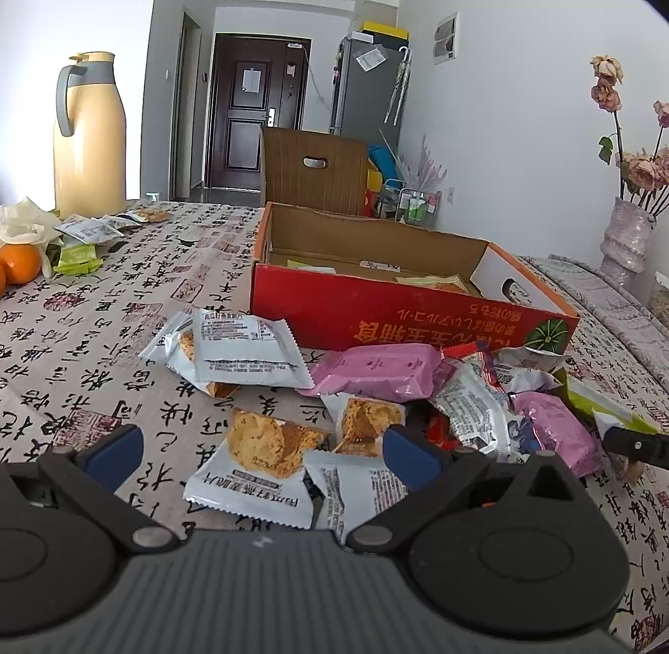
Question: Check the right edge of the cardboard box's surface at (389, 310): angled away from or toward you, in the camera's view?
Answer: away

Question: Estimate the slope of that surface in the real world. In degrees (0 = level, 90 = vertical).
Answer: 89°

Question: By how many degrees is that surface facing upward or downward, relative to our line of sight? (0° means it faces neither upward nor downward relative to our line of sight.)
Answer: 30° down

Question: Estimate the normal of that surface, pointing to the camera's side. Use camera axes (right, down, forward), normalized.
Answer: [0.09, 0.53, -0.84]

